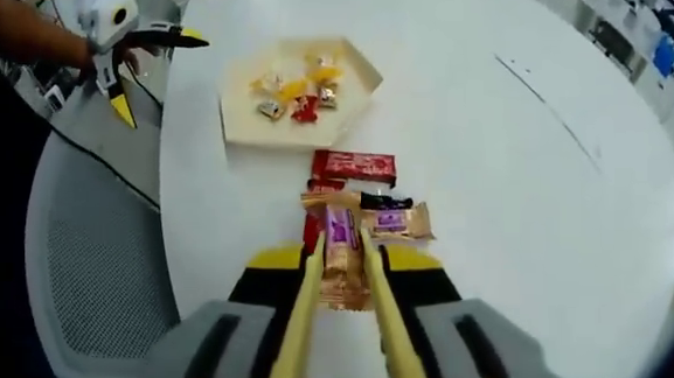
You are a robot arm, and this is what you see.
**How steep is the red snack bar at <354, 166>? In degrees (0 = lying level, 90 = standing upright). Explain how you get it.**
Ends: right <396, 169>; left <312, 163>
Axis, left to right (right, down, forward): (0.98, 0.09, -0.16)
Up: (-0.08, -0.41, -0.91)
Result: 2°.

